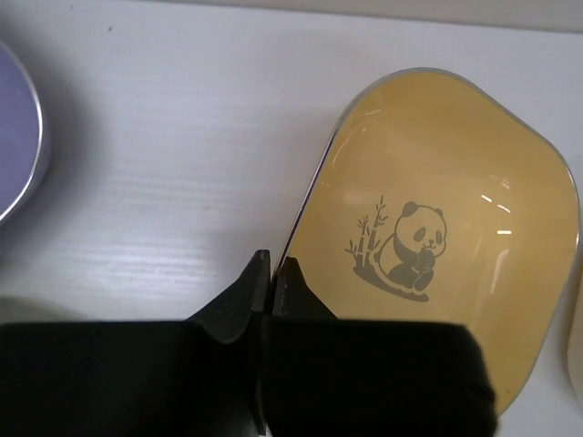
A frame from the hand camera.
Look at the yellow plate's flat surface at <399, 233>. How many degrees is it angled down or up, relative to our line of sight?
down by 8 degrees
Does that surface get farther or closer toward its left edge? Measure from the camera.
closer
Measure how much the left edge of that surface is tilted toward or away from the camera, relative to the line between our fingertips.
toward by 12 degrees
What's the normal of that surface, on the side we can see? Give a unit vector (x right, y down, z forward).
x=0.19, y=0.09, z=-0.98
